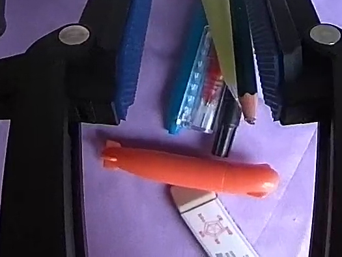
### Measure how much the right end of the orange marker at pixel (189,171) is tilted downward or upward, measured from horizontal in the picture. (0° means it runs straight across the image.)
downward by 10 deg

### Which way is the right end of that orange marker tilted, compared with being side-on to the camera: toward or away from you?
toward me

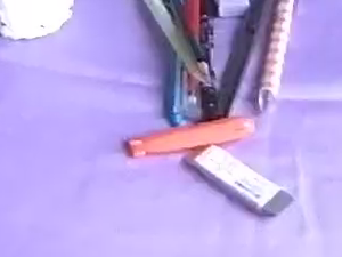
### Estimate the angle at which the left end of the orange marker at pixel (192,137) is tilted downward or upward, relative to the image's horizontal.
downward by 10 deg

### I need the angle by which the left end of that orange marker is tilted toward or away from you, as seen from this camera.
away from me by 7 deg

